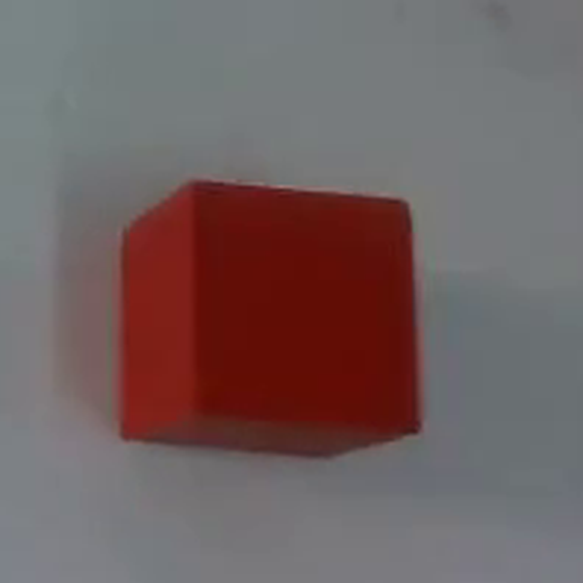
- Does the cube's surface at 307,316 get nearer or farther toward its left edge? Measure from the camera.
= nearer
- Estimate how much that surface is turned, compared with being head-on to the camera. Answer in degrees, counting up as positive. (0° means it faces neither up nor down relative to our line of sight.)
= 11
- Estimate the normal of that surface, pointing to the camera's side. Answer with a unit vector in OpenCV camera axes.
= (0.32, -0.20, -0.93)
